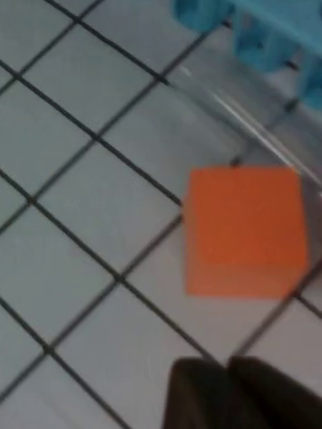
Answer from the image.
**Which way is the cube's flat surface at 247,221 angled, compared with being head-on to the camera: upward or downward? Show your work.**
Normal (right, down, forward): x=0.09, y=-0.42, z=-0.90
Result: Upward.

